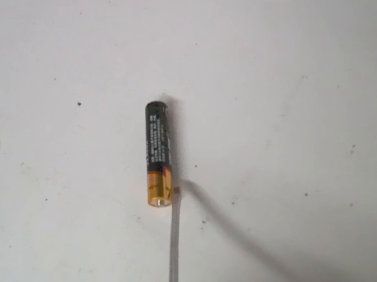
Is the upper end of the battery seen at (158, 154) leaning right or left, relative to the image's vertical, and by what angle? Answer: Left by 3°
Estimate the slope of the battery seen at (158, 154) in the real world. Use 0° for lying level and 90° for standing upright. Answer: 2°
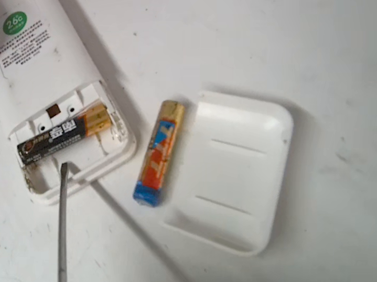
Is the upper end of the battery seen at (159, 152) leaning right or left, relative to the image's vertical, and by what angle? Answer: Right by 16°
